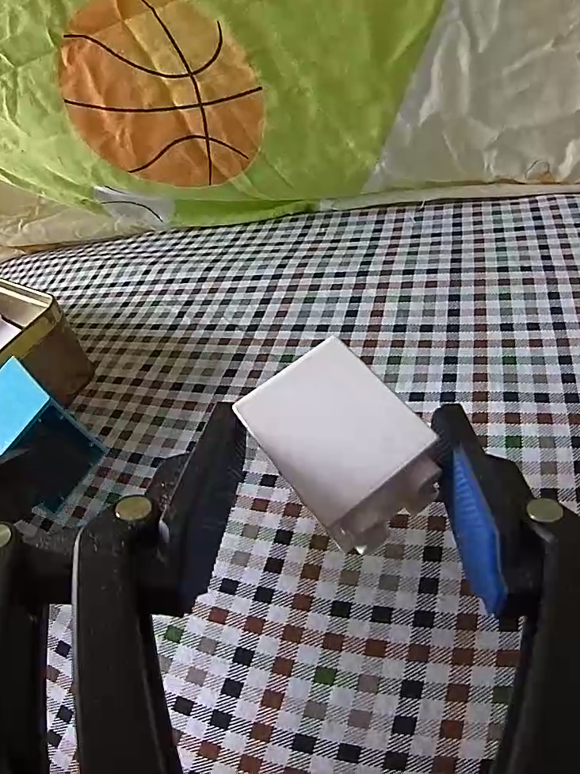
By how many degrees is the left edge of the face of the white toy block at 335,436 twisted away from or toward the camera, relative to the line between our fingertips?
8° away from the camera
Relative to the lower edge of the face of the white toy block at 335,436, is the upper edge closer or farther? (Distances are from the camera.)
farther
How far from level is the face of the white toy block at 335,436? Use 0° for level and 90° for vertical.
15°
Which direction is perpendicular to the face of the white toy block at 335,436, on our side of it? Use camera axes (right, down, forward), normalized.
[-0.22, -0.49, -0.84]
